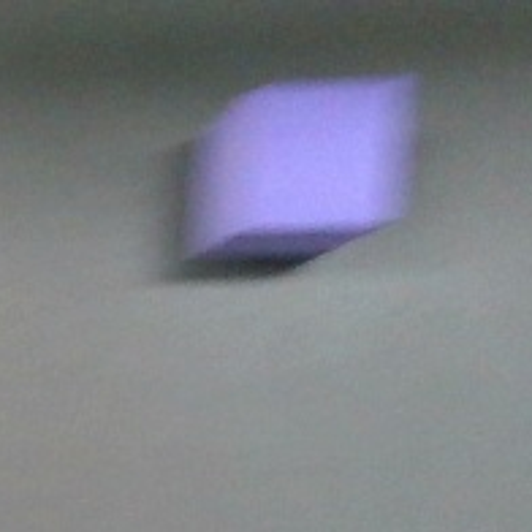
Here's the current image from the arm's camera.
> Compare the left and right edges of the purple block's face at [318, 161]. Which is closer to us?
the left edge
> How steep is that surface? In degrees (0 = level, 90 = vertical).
3 degrees
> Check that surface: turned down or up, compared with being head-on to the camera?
up
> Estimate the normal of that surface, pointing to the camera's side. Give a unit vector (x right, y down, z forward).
(0.28, -0.15, -0.95)
